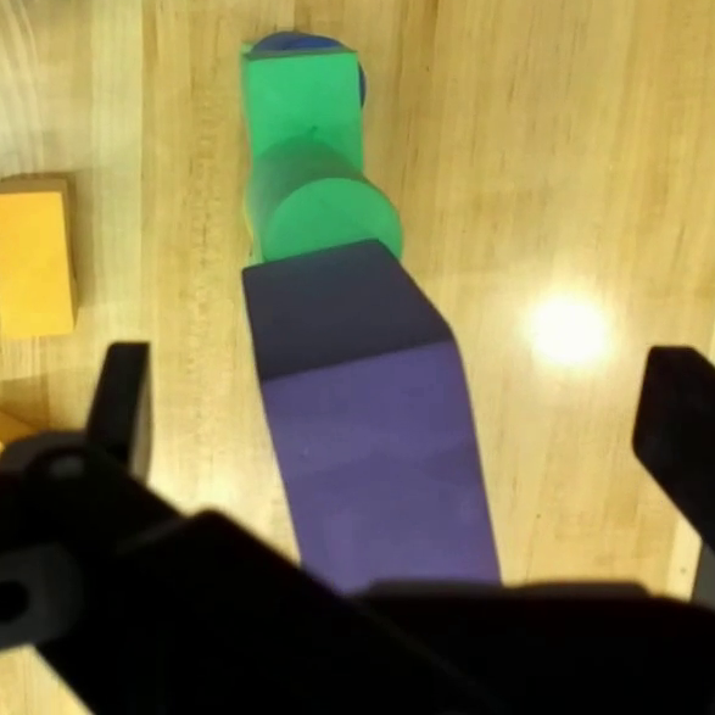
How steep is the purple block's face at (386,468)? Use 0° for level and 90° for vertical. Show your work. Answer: Normal (right, down, forward): (0.16, 0.36, -0.92)
Up: (0.21, 0.37, -0.90)
Result: 3 deg
